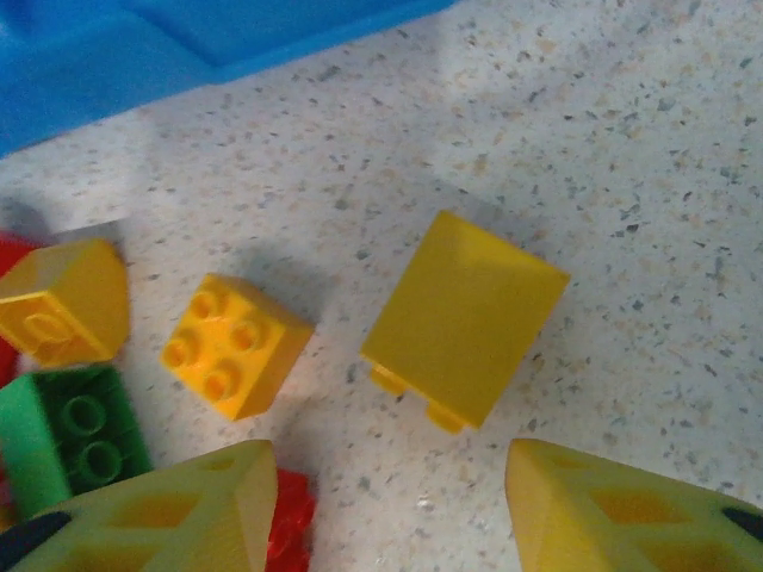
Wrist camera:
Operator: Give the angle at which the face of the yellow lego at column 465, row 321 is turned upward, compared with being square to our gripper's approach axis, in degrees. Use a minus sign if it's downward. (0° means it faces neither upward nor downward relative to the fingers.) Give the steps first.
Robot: Normal (right, down, forward): (-0.28, -0.10, -0.95)
Fingers: (0.01, -0.43, 0.90)
Result: 32
